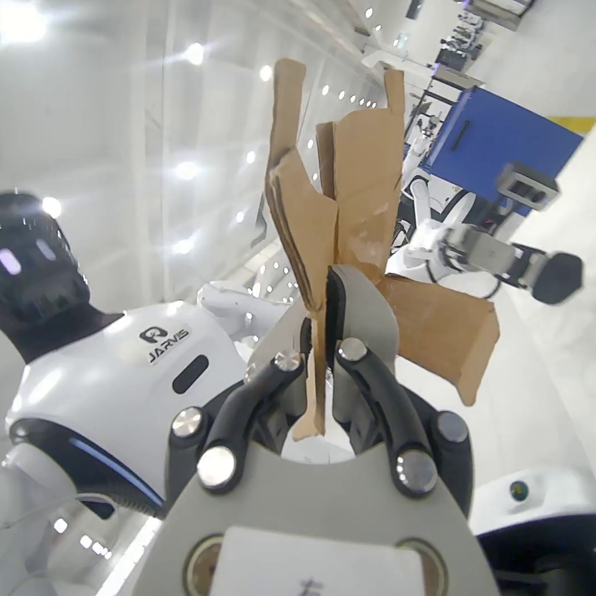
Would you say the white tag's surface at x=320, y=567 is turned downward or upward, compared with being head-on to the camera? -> Upward
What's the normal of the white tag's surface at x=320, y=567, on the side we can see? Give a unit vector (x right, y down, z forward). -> x=-0.03, y=-0.85, z=-0.53
